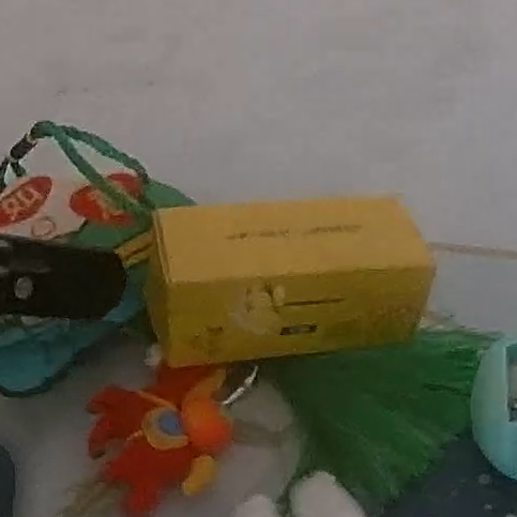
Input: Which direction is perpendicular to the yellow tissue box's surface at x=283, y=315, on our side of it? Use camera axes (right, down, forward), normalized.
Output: (0.17, 0.63, -0.75)
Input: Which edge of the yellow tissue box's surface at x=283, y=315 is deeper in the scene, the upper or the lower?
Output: lower
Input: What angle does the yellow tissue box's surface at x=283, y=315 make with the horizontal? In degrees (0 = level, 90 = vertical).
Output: 87 deg
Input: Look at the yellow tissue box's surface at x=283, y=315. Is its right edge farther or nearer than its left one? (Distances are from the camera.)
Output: farther
